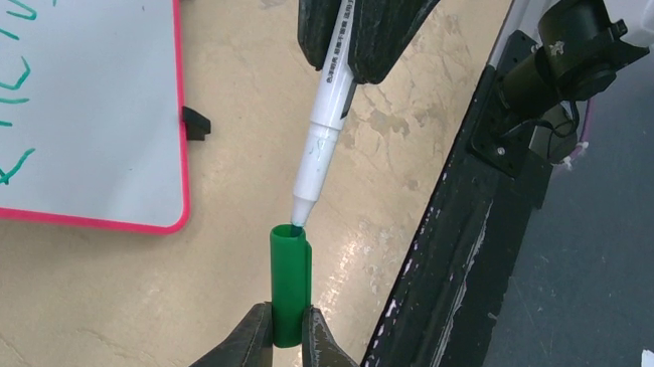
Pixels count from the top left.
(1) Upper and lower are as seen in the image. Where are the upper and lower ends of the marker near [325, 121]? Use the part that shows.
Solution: [353, 0] and [300, 227]
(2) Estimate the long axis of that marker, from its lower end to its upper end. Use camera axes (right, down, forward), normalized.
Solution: (0.24, -0.95, -0.22)
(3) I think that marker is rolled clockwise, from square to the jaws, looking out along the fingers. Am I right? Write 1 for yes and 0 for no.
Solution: 1
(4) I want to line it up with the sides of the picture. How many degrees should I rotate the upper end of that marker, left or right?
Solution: Turn it 13° left
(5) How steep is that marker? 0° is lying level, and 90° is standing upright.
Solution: 38°
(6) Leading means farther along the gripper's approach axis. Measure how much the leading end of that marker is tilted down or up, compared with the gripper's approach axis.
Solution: 63° up
